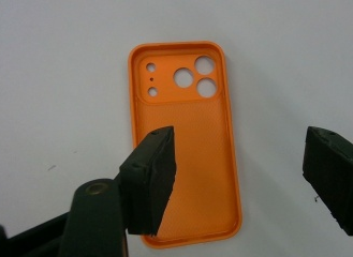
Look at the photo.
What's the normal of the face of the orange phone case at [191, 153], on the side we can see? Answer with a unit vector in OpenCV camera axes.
[-0.07, -0.13, -0.99]
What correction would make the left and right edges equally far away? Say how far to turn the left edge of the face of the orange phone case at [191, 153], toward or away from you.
0 degrees
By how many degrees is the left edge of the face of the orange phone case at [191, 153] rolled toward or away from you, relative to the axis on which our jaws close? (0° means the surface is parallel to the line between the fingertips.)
6 degrees toward me
